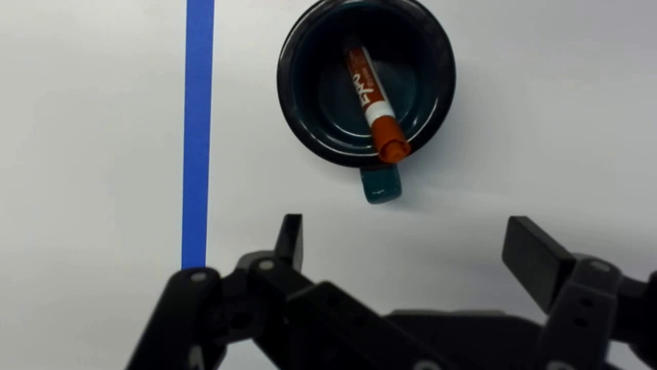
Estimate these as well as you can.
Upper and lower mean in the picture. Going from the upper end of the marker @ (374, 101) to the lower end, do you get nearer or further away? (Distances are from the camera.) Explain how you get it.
Ends: lower (397, 162); upper (349, 37)
Axis, upper to lower (right, down, forward): x=0.17, y=0.77, z=-0.62
Result: Nearer
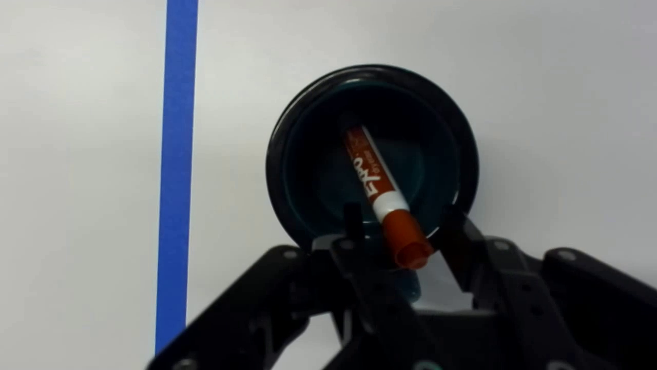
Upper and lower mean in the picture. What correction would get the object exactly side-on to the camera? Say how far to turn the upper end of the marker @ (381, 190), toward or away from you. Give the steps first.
Ends: upper (345, 114); lower (418, 268)
Axis, lower to upper (right, down, forward): x=-0.22, y=-0.66, z=0.72
Result: Turn it 45° toward me
